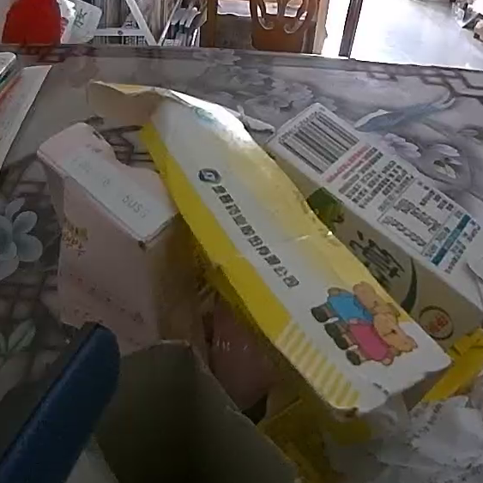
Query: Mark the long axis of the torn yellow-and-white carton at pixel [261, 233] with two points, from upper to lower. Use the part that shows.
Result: [131, 52] and [400, 407]
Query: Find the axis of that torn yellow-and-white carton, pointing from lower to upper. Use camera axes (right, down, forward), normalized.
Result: x=-0.49, y=-0.68, z=0.55
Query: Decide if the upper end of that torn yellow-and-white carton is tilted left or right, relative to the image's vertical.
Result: left
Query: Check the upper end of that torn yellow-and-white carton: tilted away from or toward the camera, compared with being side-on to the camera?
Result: away
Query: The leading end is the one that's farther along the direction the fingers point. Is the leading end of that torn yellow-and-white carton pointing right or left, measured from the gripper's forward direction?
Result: left
